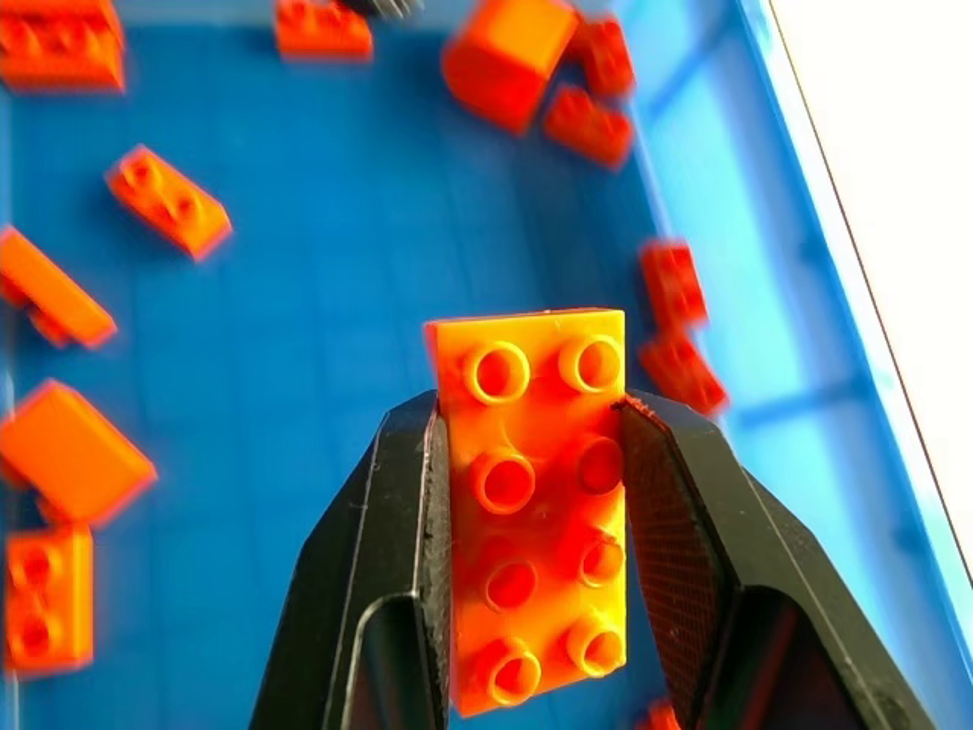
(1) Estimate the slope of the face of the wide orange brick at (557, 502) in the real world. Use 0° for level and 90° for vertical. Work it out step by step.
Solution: Normal (right, down, forward): (0.16, 0.08, -0.98)
Up: (0.27, -0.25, -0.93)
Result: 21 degrees
